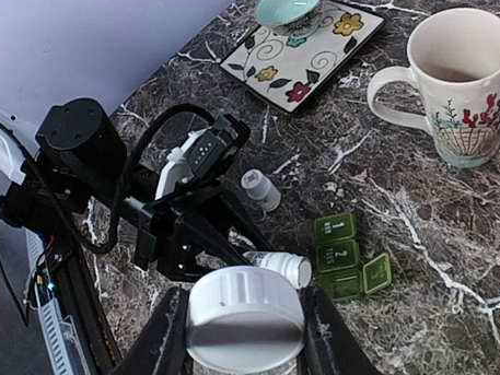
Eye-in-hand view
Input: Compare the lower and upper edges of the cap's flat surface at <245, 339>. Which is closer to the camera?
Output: Upper
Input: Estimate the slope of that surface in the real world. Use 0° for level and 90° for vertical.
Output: 70°
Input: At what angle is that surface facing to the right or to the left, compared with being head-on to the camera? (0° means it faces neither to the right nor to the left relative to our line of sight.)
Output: 6° right
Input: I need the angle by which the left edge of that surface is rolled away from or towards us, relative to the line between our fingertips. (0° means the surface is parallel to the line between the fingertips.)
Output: 3° towards
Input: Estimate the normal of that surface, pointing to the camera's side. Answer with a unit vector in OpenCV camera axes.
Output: (0.07, 0.55, -0.83)
